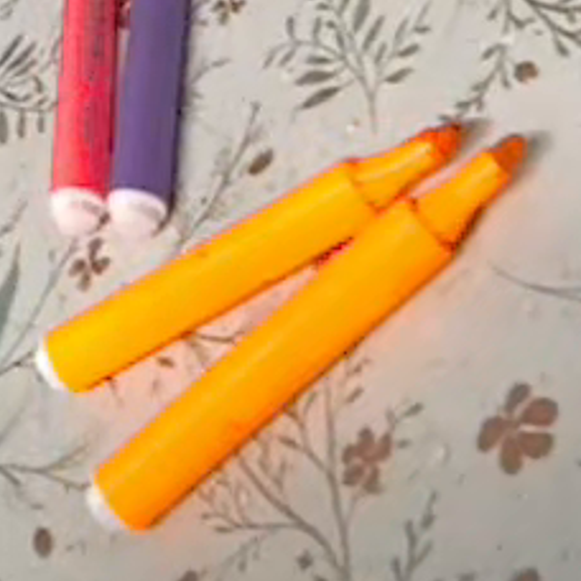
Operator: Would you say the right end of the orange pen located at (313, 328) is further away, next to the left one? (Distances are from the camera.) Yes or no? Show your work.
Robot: Ends: right (522, 142); left (100, 518)
Axis, left to right (right, down, forward): [0.75, -0.62, -0.25]
Result: no
